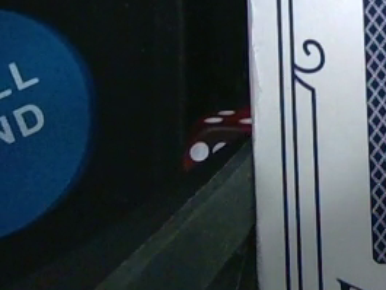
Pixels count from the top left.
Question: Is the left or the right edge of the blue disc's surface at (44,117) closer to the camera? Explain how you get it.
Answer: Normal (right, down, forward): x=-0.32, y=0.23, z=-0.92
Result: right

